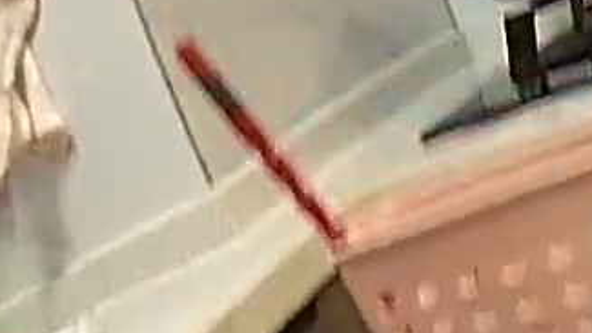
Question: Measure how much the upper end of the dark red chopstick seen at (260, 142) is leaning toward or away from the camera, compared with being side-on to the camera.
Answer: 6 deg away

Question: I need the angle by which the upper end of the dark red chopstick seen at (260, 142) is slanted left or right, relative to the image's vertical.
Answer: 39 deg left

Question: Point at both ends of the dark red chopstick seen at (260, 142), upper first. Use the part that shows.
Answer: (178, 39) and (344, 245)

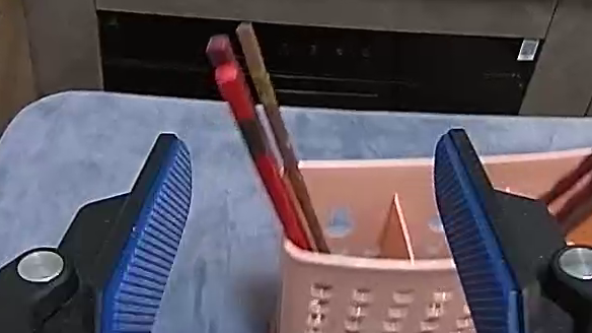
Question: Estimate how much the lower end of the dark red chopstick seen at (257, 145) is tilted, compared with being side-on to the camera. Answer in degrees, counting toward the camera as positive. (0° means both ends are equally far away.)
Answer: -45

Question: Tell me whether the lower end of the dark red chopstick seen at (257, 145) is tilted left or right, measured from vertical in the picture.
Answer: right

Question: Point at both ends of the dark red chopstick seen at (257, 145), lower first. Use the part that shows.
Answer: (303, 253) and (213, 36)

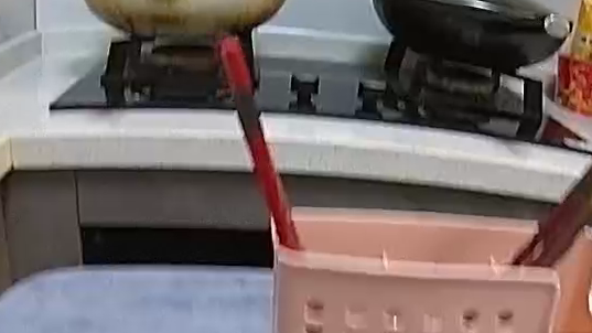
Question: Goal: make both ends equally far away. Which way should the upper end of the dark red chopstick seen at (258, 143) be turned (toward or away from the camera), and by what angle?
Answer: turn it 16 deg away from the camera

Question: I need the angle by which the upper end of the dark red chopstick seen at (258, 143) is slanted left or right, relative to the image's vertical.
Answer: 17 deg left

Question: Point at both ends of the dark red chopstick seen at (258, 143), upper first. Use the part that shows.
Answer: (224, 35) and (291, 252)

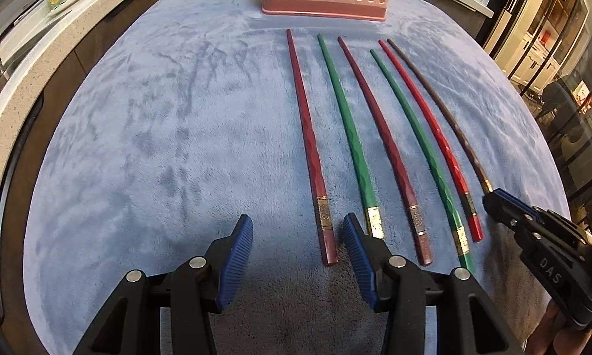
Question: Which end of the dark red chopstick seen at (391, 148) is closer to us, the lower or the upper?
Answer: lower

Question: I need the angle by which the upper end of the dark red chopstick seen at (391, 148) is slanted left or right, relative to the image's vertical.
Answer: 22 deg left

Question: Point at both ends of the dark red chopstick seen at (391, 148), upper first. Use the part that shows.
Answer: (337, 37) and (427, 265)

